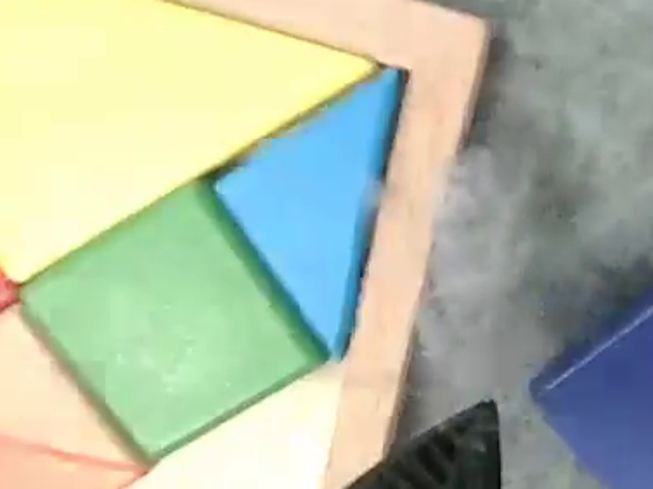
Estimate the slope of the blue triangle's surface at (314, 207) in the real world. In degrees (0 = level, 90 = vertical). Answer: 2 degrees
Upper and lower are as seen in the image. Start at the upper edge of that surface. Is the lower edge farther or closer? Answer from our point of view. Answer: farther
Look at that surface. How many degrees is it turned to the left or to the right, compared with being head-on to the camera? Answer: 14 degrees left
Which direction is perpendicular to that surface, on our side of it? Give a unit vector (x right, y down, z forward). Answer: x=-0.22, y=0.18, z=-0.96
